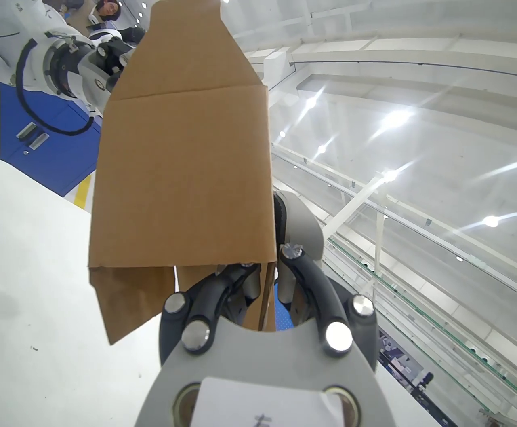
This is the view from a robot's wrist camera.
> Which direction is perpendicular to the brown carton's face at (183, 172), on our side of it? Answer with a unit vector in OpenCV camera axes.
x=-0.05, y=-0.08, z=-1.00
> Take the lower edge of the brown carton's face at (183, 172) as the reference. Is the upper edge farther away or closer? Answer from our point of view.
Farther away.
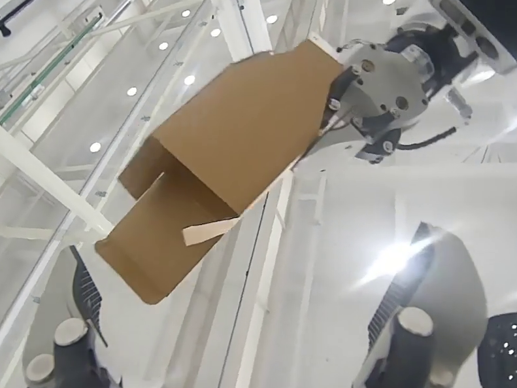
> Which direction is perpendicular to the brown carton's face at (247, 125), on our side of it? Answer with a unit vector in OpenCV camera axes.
x=0.21, y=-0.36, z=-0.91
